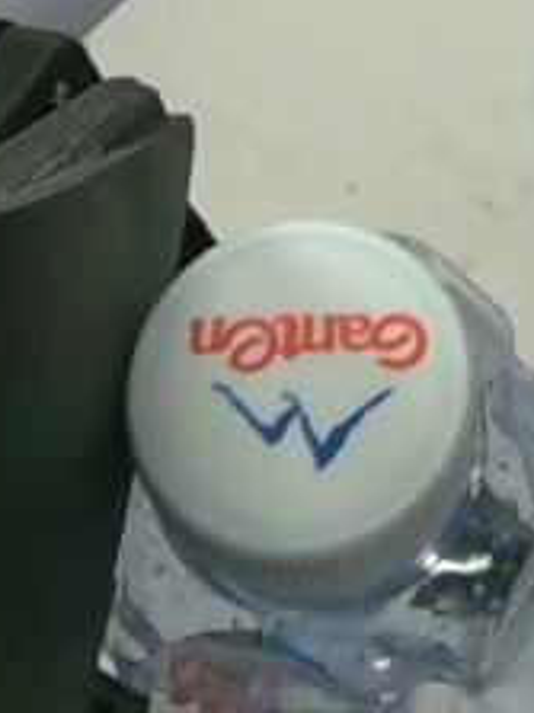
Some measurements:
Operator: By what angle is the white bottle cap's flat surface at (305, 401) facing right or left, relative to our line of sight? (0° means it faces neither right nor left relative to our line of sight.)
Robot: 6 degrees left
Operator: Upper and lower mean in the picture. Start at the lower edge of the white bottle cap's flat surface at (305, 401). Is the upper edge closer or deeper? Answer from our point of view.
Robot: deeper
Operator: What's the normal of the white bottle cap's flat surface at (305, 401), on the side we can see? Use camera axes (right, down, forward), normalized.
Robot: (-0.12, -0.31, -0.94)
